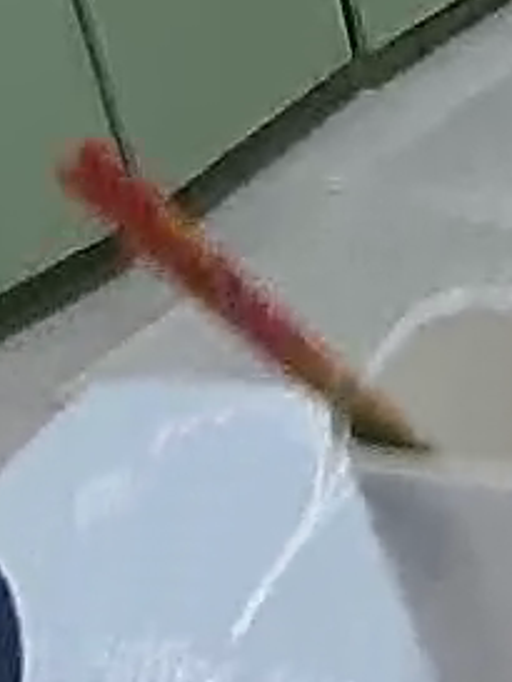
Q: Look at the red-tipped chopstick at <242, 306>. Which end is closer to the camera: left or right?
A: The left end
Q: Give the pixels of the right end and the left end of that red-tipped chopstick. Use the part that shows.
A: <418, 454> and <70, 152>
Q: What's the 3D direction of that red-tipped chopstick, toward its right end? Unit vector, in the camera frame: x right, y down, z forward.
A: [0.69, 0.58, 0.44]
